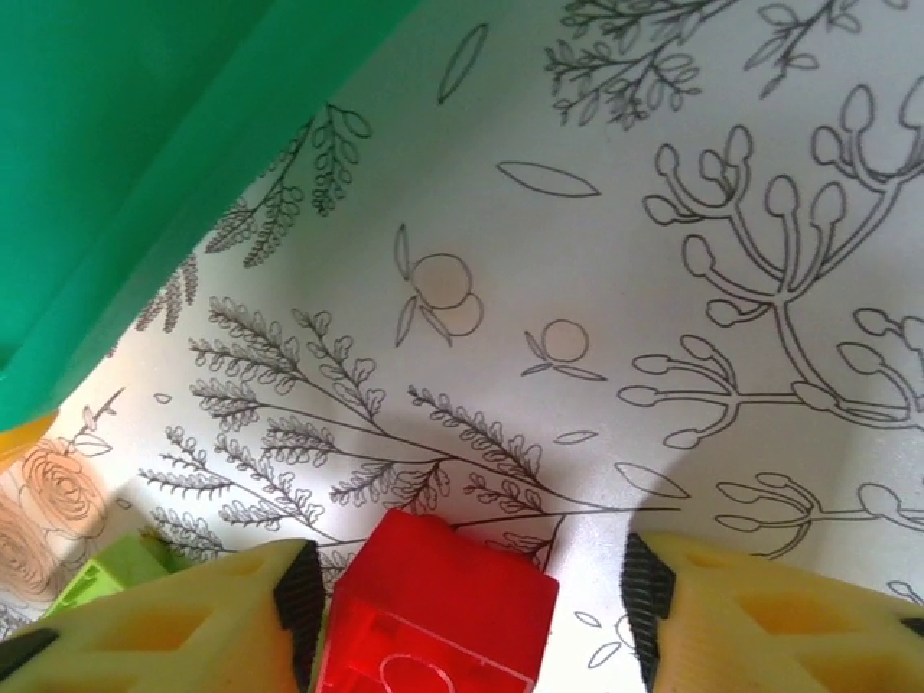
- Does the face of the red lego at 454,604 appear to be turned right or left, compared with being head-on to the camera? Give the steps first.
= Normal (right, down, forward): (0.17, -0.85, -0.50)
Result: right
